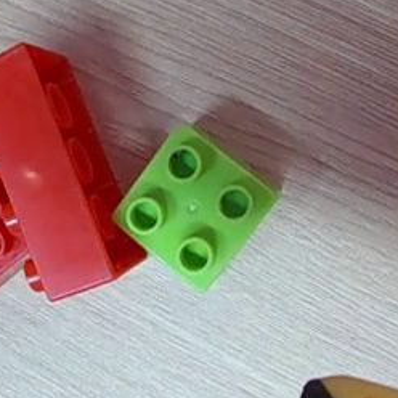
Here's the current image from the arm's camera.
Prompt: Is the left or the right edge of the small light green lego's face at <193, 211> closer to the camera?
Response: the right edge

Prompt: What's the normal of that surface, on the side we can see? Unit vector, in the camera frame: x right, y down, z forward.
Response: [-0.18, 0.07, -0.98]

